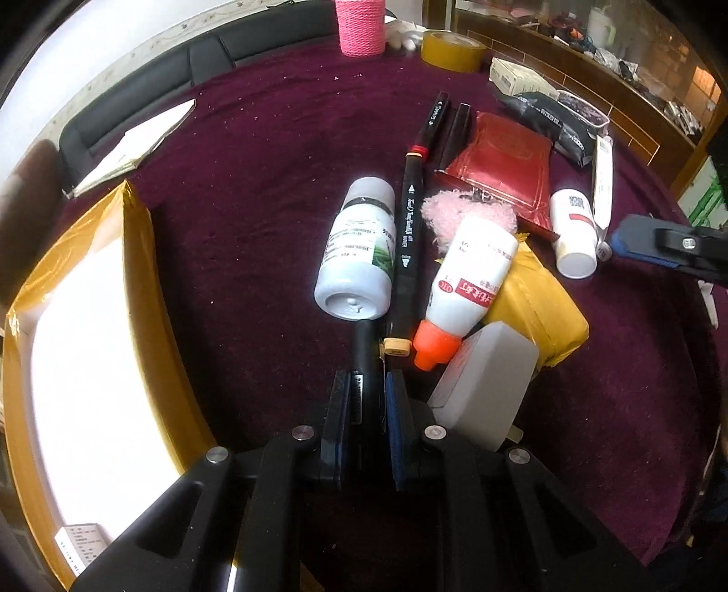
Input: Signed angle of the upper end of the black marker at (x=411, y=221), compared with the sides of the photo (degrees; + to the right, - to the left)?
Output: 8
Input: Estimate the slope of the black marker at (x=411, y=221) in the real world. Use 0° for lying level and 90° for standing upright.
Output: 1°
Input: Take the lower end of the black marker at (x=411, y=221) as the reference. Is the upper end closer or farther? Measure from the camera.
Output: farther
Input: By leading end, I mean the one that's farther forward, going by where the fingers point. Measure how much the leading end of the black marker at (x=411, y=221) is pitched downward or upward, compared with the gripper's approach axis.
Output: upward by 51°
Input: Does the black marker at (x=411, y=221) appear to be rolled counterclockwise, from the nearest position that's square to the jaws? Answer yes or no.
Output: no
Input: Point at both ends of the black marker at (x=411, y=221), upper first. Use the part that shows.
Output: (x=427, y=89) and (x=389, y=354)
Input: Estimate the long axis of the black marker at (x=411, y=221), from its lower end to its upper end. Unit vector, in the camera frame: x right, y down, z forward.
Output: [0.20, -0.87, 0.44]
